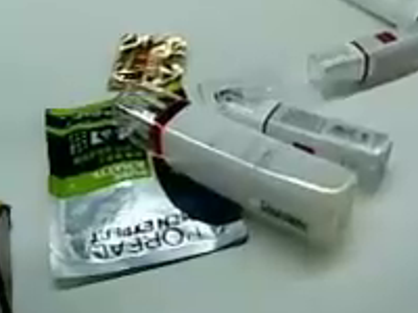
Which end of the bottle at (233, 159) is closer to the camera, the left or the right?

Right

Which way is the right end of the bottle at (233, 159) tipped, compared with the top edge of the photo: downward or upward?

Down

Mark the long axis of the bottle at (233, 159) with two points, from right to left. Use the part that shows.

(351, 216) and (120, 95)

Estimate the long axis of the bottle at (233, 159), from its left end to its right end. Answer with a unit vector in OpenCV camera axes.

x=0.77, y=0.43, z=-0.47

